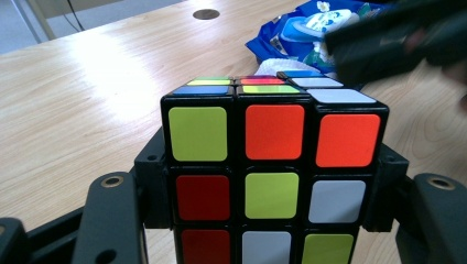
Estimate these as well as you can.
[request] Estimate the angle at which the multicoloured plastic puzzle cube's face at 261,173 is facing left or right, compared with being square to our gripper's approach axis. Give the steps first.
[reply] Normal (right, down, forward): x=-0.05, y=0.27, z=-0.96
Fingers: x=0.00, y=-0.30, z=0.95
Result: Left by 3°.
